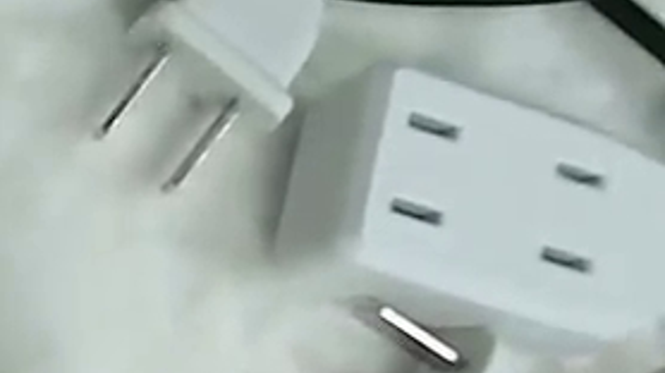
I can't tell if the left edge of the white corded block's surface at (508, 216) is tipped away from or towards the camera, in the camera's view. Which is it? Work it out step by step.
Normal (right, down, forward): x=0.55, y=-0.20, z=-0.81
Result: Towards.
